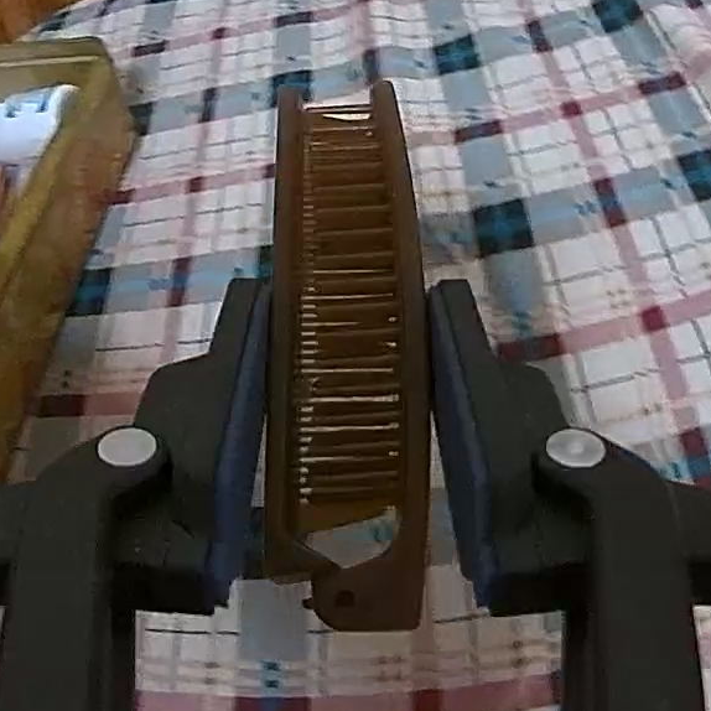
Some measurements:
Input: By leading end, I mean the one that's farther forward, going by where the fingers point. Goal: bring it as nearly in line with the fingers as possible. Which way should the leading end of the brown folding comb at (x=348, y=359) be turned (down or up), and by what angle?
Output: Turn it 35° down
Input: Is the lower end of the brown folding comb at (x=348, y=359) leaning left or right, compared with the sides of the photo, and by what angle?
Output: 0°
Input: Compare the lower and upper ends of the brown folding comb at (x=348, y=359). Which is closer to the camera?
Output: Lower
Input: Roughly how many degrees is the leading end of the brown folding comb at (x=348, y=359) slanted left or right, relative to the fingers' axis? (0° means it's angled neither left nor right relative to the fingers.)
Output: 0°
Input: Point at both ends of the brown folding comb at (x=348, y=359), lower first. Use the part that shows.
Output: (x=349, y=631) and (x=347, y=83)
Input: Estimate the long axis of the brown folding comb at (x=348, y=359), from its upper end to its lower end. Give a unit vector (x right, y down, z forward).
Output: x=0.01, y=0.93, z=-0.36
